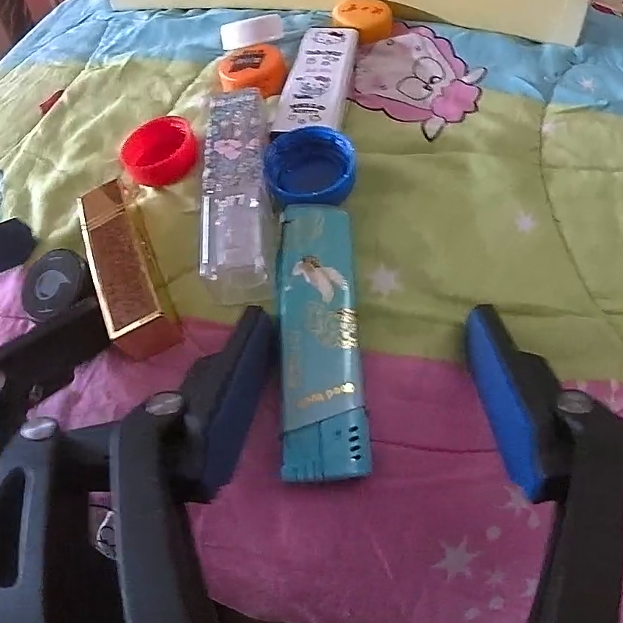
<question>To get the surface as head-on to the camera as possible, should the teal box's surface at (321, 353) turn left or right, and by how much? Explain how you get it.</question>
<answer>Normal (right, down, forward): x=-0.02, y=-0.39, z=-0.92
Result: 0 degrees</answer>
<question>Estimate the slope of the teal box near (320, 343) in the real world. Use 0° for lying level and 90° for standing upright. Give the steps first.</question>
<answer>Ends: upper (310, 204); lower (334, 480)
Axis, lower to upper (right, down, forward): x=-0.06, y=-0.92, z=0.39
Up: x=-0.11, y=-0.40, z=-0.91
Result: 1 degree</answer>
